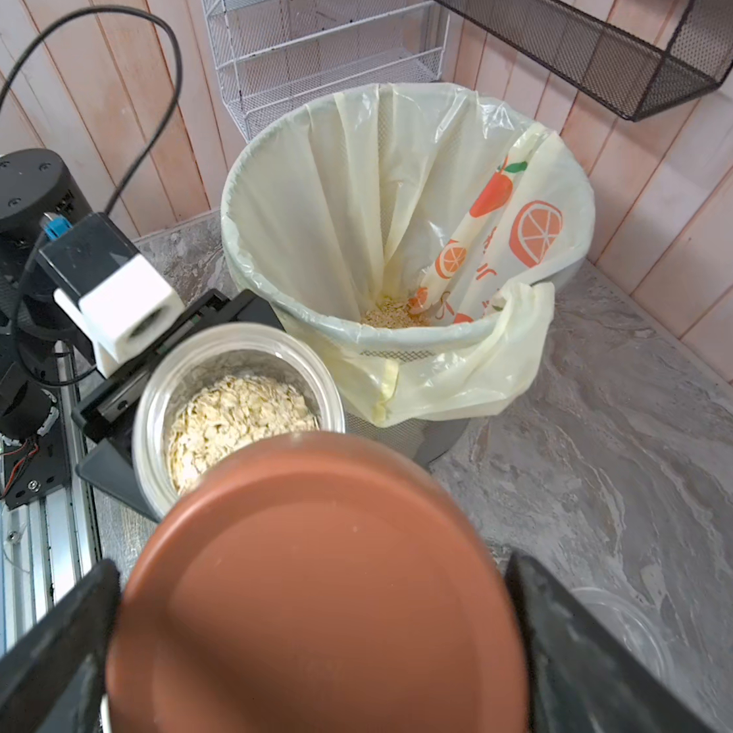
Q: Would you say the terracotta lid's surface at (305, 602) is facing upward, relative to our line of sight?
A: no
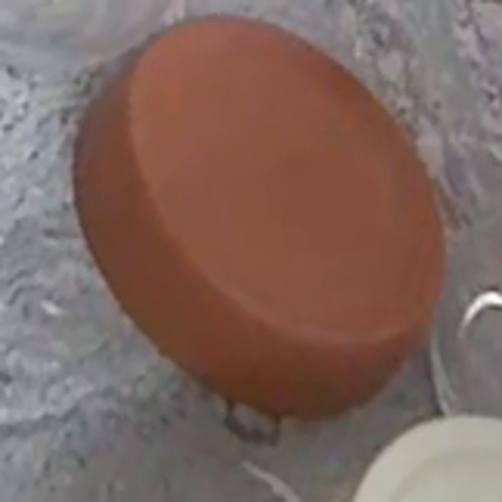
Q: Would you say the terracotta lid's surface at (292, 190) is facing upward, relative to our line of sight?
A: yes
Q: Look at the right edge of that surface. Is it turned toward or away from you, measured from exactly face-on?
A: away
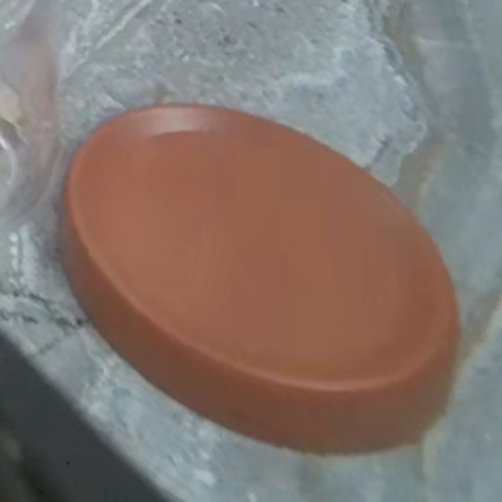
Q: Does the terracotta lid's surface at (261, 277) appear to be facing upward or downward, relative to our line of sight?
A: up
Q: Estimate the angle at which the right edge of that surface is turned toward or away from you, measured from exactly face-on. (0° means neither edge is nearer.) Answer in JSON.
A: {"direction": "away", "degrees": 8}
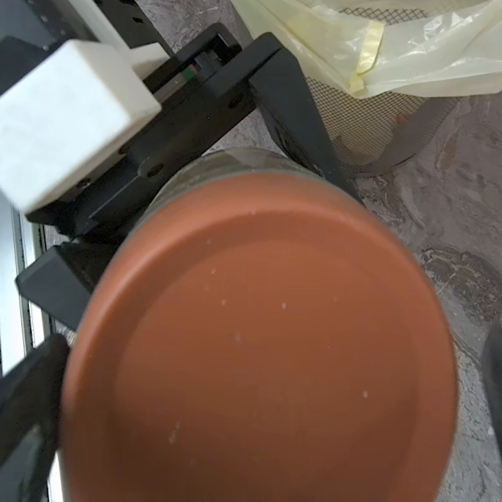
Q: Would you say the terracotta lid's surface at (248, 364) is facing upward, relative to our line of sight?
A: no
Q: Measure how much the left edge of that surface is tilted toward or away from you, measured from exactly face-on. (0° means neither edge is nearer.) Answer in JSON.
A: {"direction": "toward", "degrees": 3}
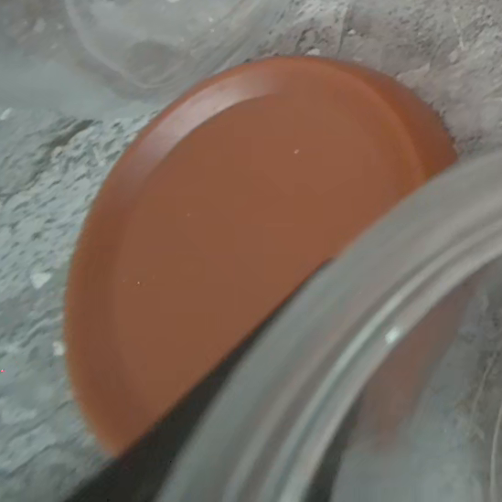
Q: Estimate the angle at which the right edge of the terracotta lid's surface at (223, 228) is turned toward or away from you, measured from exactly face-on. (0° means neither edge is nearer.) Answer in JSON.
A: {"direction": "toward", "degrees": 33}
